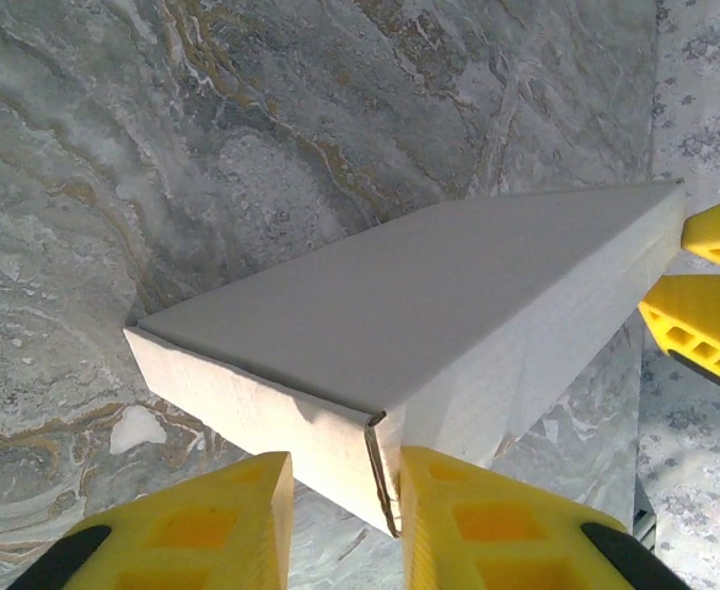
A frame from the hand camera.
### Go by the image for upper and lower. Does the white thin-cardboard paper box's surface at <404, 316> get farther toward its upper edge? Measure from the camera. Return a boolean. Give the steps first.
Normal (right, down, forward): [-0.21, -0.92, -0.32]
Result: true

